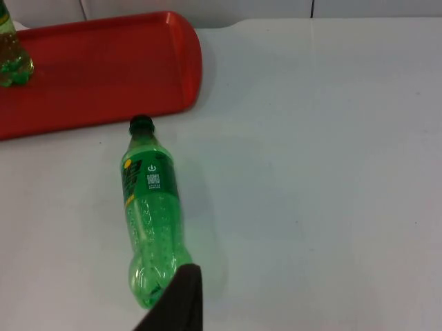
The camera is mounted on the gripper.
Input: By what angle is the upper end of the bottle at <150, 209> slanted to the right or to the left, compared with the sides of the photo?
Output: Left by 5°
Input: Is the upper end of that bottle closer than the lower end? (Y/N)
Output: N
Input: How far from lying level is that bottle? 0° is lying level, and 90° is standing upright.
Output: 3°
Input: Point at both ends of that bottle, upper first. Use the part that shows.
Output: <141, 115> and <159, 306>
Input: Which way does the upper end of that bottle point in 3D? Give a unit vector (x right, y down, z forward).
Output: [-0.18, -0.77, 0.61]
